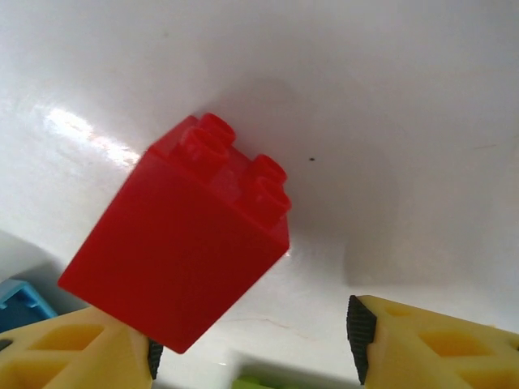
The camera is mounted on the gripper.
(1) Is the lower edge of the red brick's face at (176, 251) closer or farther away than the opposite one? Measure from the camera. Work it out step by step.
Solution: Normal (right, down, forward): x=0.03, y=0.38, z=-0.93
Result: farther away
